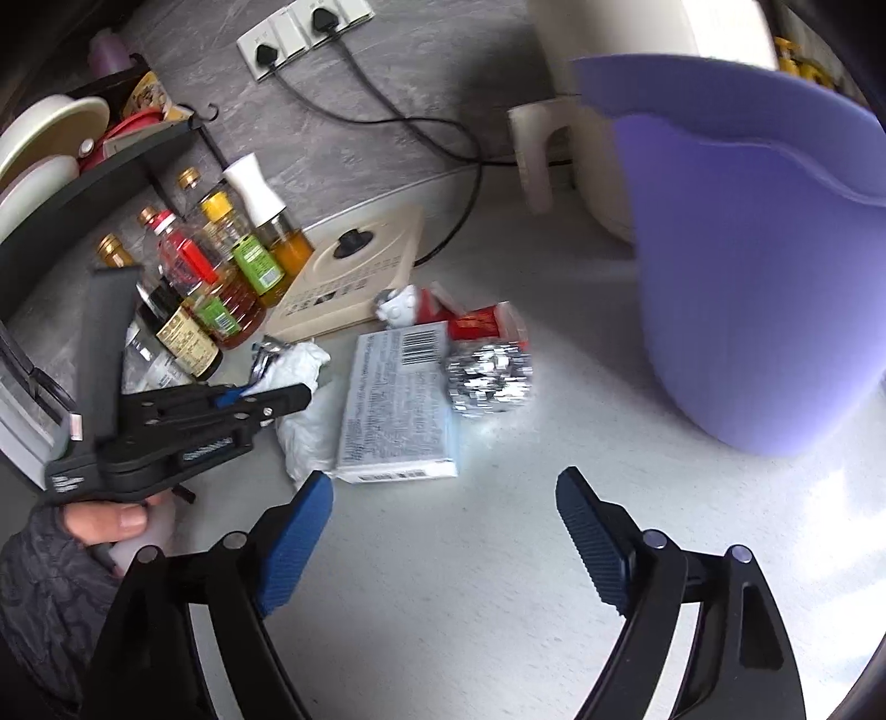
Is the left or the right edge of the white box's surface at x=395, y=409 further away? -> the left edge
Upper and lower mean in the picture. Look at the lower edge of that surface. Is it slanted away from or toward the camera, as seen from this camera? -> toward the camera
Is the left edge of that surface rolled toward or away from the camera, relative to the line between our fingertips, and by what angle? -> 7° away from the camera
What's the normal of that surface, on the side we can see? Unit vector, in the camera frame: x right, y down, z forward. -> x=-0.13, y=-0.68, z=-0.73
